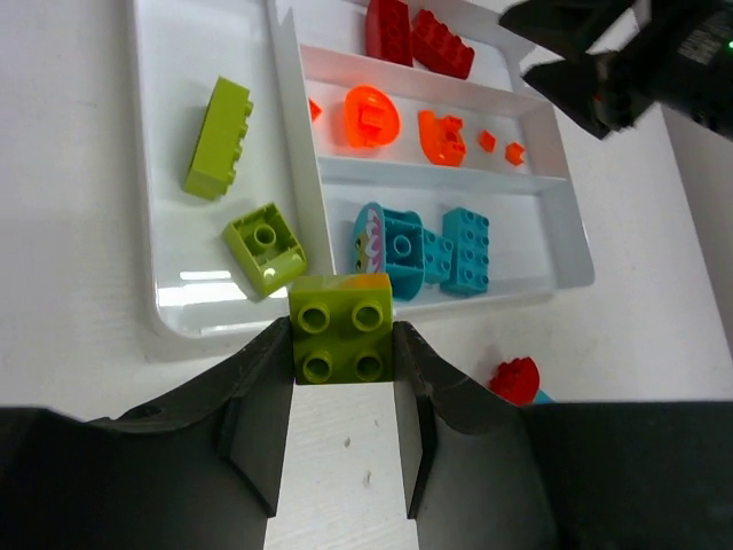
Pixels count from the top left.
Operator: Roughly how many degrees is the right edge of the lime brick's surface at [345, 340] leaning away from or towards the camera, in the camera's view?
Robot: towards the camera by 3 degrees
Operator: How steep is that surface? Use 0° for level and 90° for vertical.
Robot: 37 degrees
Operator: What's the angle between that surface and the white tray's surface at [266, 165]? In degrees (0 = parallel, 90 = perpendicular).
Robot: 37 degrees
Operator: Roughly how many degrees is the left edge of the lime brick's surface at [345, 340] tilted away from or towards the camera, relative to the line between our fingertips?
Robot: 0 degrees
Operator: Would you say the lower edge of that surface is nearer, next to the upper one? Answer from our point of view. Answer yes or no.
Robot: no
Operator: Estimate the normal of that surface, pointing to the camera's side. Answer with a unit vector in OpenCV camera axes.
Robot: (0.00, 0.14, -0.99)
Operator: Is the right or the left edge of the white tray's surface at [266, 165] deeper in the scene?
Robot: the right edge
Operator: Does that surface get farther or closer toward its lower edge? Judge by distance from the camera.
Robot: closer
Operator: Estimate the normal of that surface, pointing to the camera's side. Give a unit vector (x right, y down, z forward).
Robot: (0.50, -0.22, -0.84)
